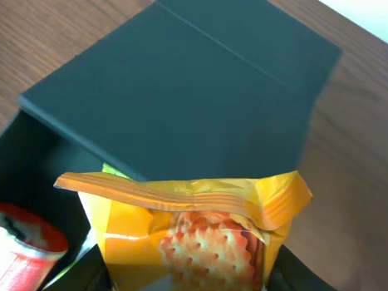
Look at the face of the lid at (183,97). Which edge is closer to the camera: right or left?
Left
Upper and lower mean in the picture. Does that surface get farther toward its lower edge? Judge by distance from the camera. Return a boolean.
False
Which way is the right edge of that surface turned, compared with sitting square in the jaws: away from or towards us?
Away
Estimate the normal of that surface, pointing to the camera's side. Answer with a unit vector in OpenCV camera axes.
(0.39, -0.49, -0.78)
